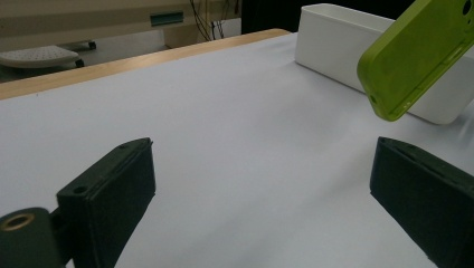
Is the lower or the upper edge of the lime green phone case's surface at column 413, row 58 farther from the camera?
lower
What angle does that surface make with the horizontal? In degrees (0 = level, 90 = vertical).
75 degrees
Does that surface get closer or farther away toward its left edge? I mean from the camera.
closer
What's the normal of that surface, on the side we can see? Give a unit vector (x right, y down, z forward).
x=0.40, y=0.39, z=-0.83
